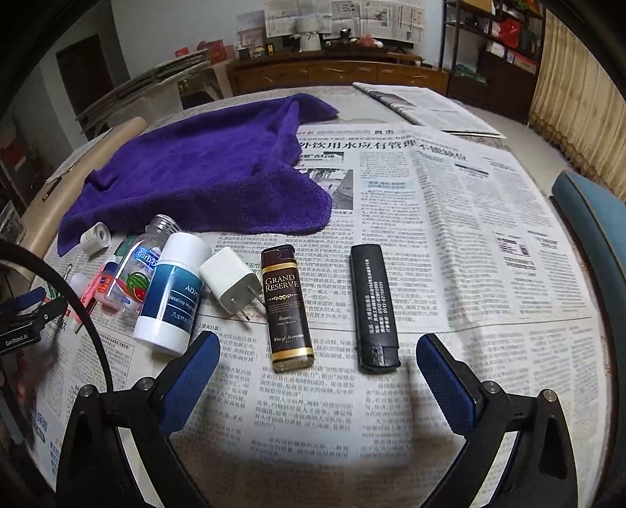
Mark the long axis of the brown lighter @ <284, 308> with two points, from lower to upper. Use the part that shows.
<294, 370> and <275, 246>
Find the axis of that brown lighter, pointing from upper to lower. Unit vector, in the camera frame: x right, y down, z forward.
(0.19, 0.78, -0.59)
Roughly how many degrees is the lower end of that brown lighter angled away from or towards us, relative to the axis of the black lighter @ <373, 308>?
3° towards us
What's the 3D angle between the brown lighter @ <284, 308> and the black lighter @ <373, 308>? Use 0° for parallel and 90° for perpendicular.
14°
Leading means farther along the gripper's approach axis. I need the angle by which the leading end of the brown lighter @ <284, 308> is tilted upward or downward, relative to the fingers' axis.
41° upward
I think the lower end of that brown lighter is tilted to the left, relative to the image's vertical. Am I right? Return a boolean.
false
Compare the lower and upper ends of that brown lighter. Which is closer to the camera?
the lower end
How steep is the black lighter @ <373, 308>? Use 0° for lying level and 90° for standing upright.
0°
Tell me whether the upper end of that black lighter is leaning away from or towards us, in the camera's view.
away from us
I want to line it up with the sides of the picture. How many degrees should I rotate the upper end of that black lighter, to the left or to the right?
turn it 4° to the right
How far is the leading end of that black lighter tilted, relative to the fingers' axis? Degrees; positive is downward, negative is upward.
-42
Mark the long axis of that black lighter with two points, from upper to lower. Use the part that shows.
<368, 243> and <376, 374>
